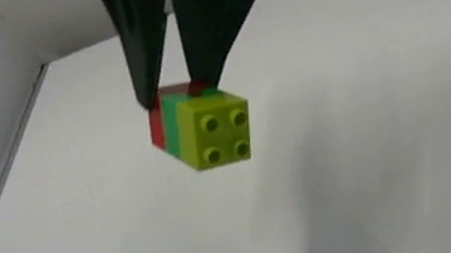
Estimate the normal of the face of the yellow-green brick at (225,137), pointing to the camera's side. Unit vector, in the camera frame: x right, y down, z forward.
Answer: x=0.49, y=0.28, z=-0.83
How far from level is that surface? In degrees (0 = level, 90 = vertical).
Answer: 85°
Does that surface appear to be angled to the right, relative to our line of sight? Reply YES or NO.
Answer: YES
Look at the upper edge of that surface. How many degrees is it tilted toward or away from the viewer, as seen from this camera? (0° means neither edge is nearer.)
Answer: Toward by 19°
